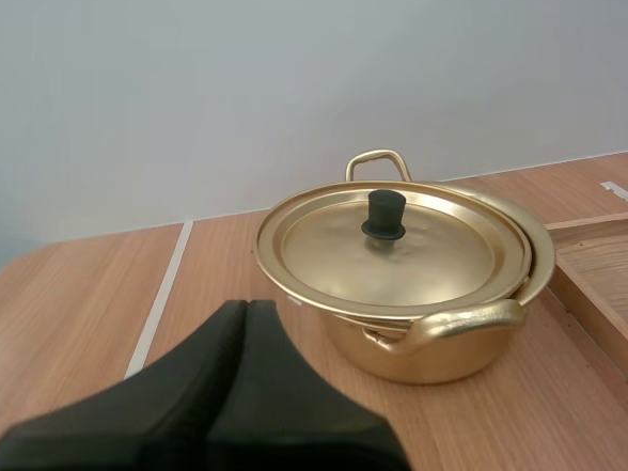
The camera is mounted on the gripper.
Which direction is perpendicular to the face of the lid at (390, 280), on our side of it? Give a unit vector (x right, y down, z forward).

[-0.11, -0.86, -0.50]

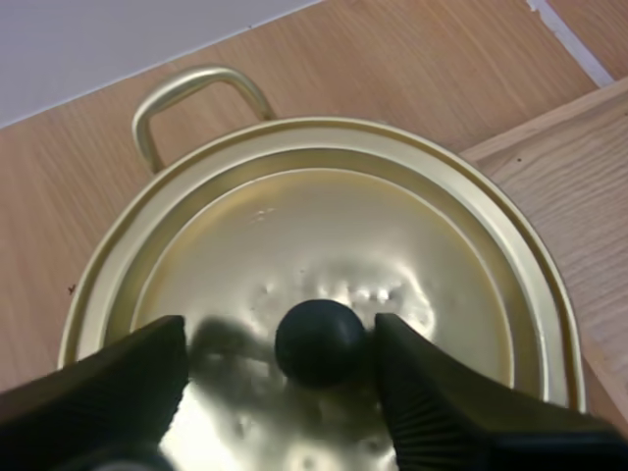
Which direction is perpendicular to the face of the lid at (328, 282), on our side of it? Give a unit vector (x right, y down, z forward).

[0.01, -0.32, -0.95]

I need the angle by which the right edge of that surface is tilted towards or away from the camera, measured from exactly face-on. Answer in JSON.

{"direction": "away", "degrees": 2}

